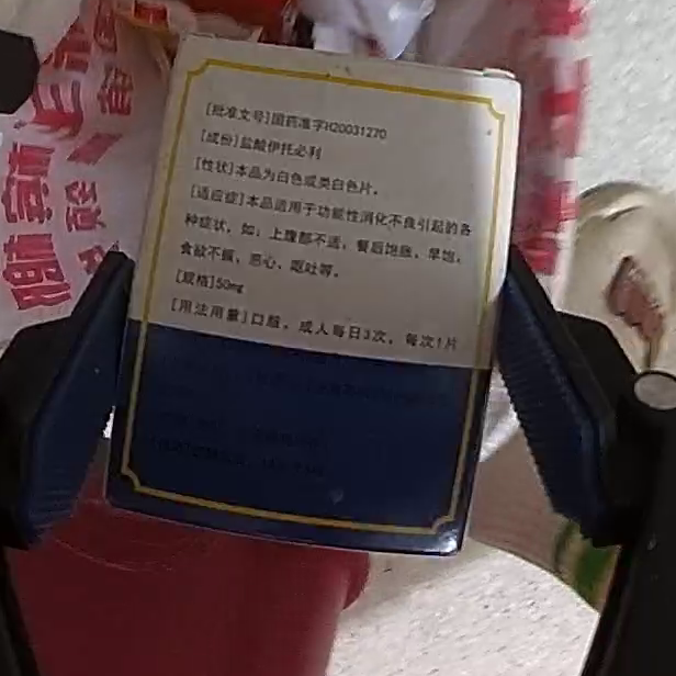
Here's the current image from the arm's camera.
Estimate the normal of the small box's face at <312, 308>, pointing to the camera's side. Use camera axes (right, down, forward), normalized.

[0.05, 0.01, -1.00]

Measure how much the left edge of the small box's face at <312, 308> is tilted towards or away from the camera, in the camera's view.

1° towards.

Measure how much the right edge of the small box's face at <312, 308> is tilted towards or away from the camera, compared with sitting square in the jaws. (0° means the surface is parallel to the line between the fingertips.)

1° away.

